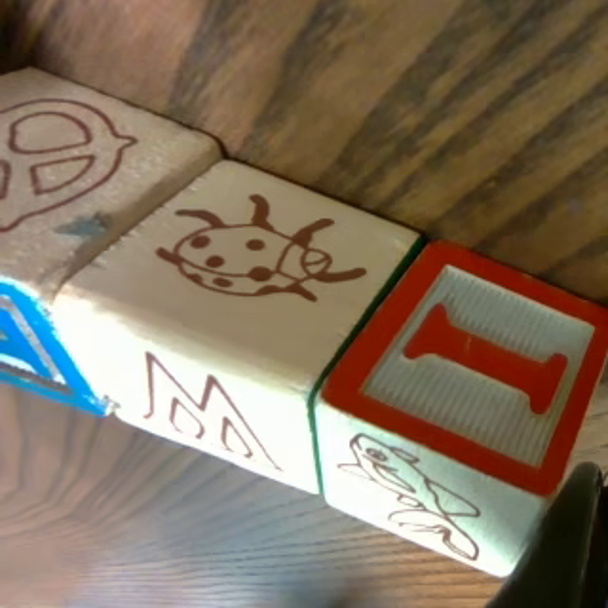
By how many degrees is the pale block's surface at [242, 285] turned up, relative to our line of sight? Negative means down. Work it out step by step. Normal (right, down, forward): [-0.10, -0.52, -0.85]
Result: 34
